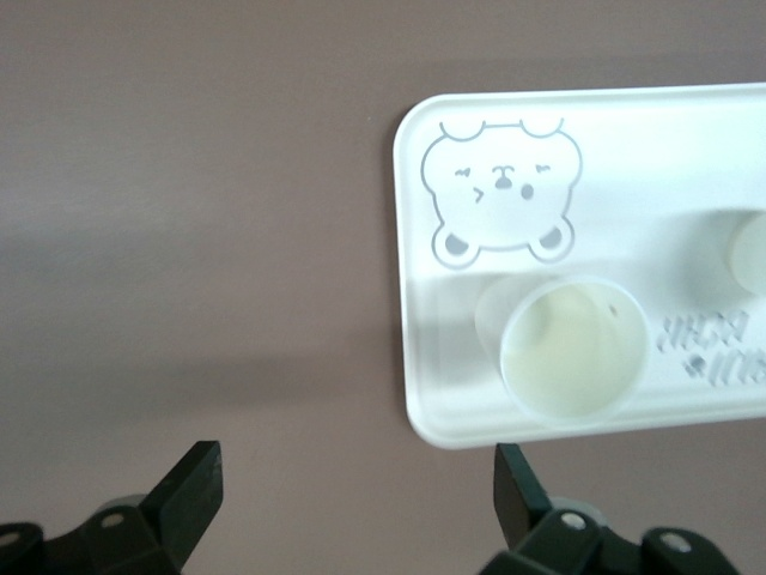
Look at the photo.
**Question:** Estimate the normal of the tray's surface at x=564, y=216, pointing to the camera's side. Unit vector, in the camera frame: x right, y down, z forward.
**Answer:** [0.09, 0.17, -0.98]

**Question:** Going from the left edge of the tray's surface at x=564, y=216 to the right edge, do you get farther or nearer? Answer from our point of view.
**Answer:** farther

